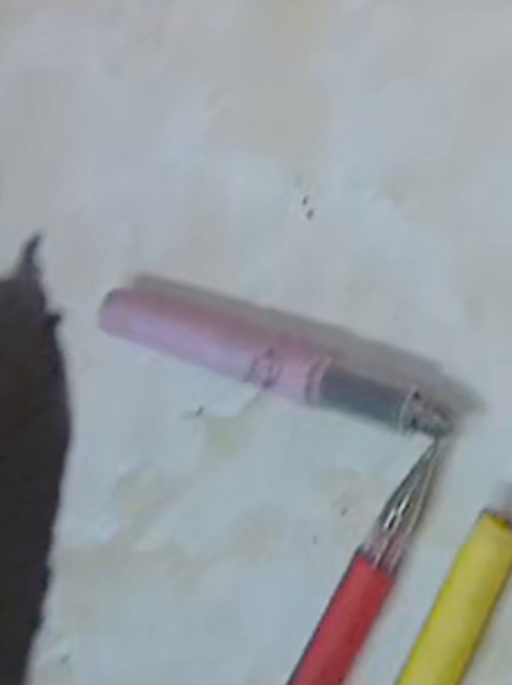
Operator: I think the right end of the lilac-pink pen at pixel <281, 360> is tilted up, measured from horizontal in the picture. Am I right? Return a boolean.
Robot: False
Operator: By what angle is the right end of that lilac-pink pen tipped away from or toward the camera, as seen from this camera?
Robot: 41 degrees toward
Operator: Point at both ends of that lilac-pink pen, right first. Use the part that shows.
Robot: <452, 427> and <106, 292>
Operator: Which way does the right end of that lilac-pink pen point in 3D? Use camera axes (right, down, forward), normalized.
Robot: [0.69, 0.27, -0.67]
